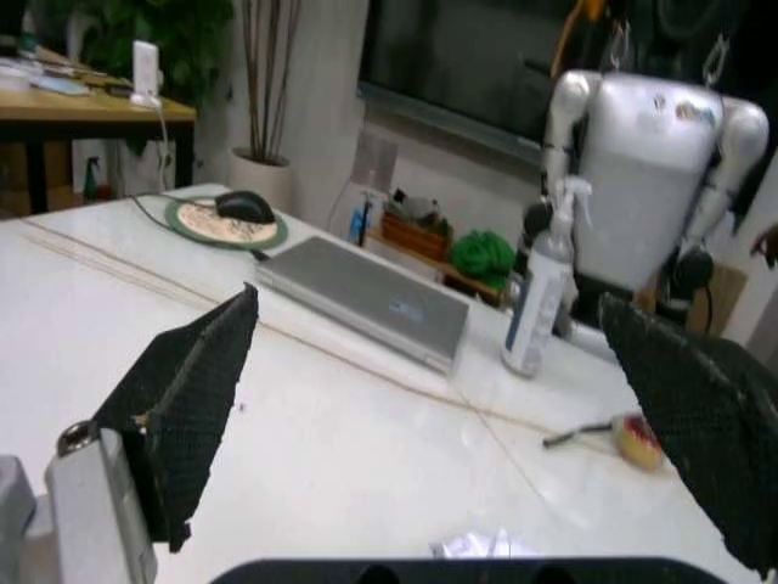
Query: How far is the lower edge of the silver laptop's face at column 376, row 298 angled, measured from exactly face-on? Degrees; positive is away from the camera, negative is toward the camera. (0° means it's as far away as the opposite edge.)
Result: -67
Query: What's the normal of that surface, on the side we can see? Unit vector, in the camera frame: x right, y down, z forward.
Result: x=0.23, y=-0.90, z=-0.37
